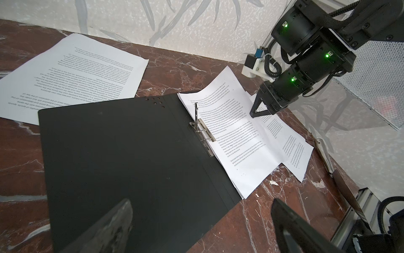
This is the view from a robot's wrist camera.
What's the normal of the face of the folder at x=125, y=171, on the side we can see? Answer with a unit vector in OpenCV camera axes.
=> [0.38, -0.61, -0.69]
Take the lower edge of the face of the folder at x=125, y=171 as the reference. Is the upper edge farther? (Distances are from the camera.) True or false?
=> True
